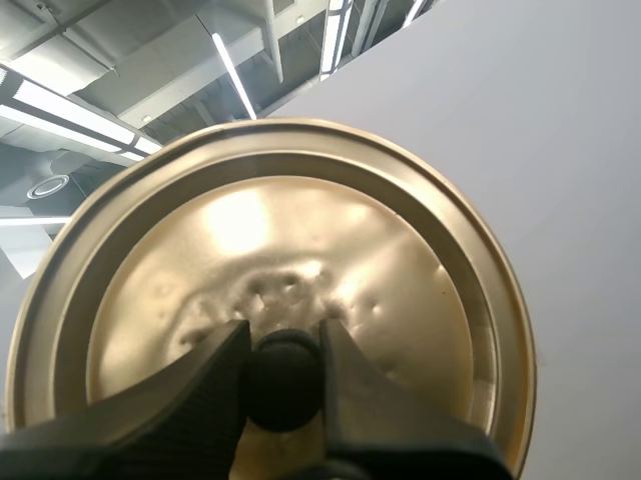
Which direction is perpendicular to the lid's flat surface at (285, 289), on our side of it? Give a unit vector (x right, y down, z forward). [0.04, -0.13, -0.99]
